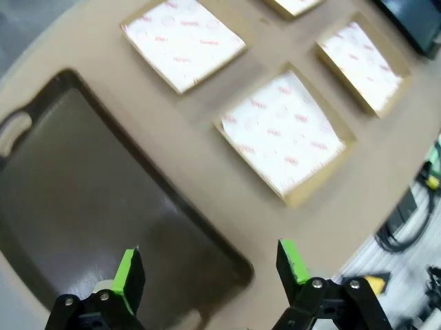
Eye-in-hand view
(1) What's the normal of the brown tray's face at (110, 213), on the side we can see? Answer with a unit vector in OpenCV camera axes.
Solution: (0.07, -0.04, -1.00)
